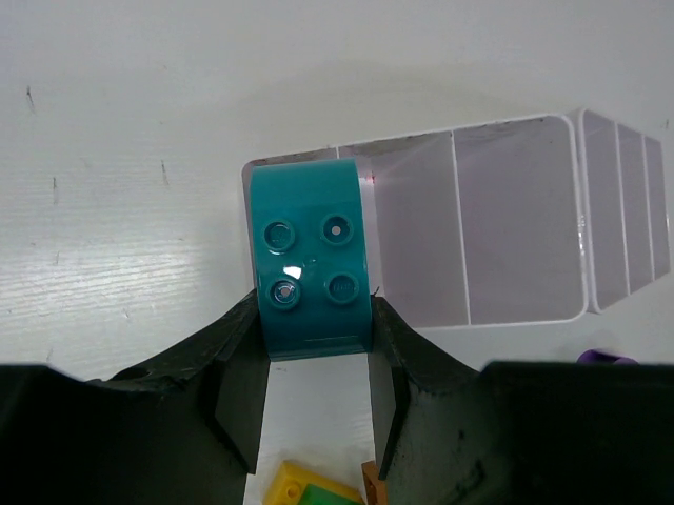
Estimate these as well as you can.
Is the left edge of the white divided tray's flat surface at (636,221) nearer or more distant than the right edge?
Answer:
Nearer.
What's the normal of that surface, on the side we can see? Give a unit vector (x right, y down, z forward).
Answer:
[0.62, -0.04, -0.78]
